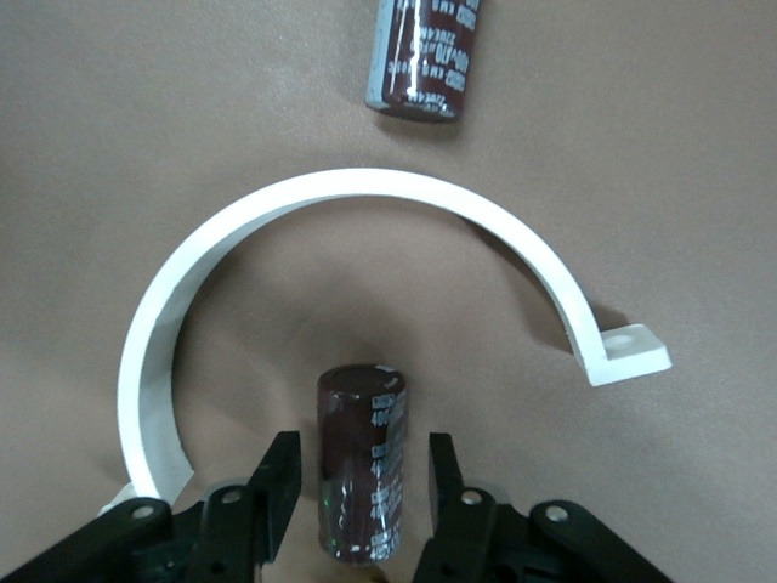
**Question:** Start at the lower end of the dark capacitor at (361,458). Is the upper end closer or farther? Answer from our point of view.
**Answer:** closer

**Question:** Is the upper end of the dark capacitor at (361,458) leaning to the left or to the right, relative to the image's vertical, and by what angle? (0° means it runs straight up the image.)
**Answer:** right by 2°

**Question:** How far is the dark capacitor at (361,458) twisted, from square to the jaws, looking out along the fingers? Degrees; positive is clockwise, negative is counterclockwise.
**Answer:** 3

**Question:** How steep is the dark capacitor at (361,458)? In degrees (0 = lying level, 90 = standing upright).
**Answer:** 2°

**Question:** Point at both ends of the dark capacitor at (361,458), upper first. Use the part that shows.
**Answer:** (364,364) and (358,564)

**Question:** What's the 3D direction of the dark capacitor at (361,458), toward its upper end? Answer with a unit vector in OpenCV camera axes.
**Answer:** x=0.04, y=-0.99, z=-0.14

